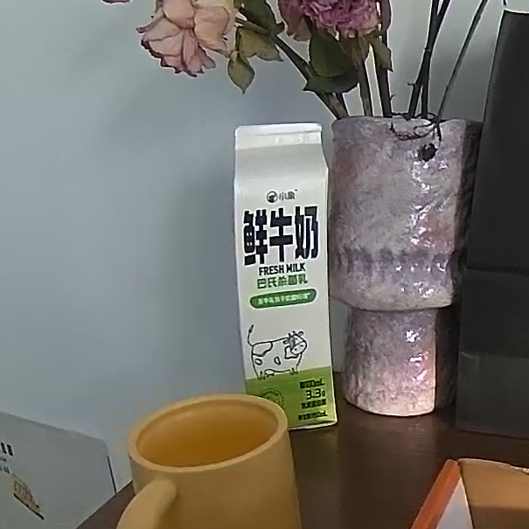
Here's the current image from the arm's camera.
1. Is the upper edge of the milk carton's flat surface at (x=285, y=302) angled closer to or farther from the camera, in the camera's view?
Closer to the camera
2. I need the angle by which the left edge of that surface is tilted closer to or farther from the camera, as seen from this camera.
Closer to the camera by 7°
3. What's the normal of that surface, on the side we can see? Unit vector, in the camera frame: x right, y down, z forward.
(0.08, 0.16, -0.98)
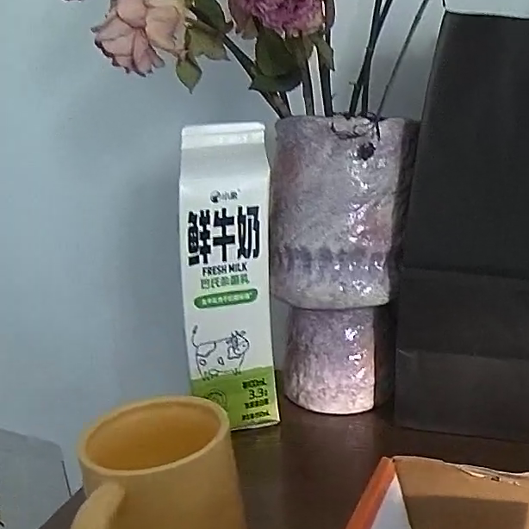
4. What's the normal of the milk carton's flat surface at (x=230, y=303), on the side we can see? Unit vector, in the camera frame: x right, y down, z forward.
(0.17, 0.16, -0.97)
